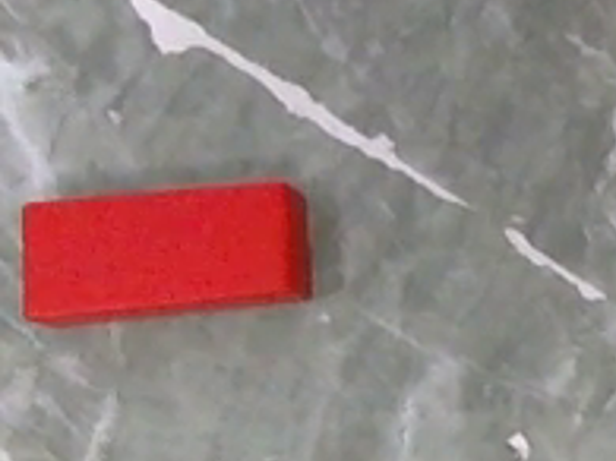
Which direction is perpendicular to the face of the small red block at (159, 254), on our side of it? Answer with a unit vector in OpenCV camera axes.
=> (-0.31, -0.18, -0.93)
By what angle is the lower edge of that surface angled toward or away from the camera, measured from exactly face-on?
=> Toward by 10 deg
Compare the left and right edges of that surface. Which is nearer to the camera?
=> Right
